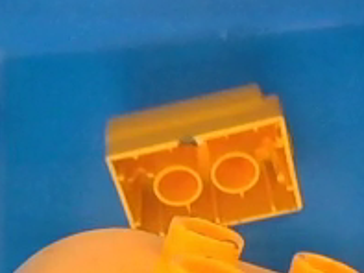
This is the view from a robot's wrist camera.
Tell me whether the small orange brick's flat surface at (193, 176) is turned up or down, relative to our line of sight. down
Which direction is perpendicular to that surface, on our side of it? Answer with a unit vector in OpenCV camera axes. [-0.01, 0.42, -0.91]
